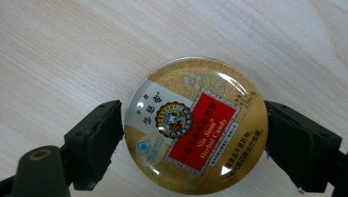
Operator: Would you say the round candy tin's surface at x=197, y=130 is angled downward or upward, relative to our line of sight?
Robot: Downward.
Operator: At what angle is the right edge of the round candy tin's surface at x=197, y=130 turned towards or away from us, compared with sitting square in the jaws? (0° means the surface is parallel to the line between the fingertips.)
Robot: Towards us by 2°.
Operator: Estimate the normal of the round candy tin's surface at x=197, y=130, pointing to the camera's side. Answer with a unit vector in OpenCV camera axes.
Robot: (-0.03, 0.19, -0.98)
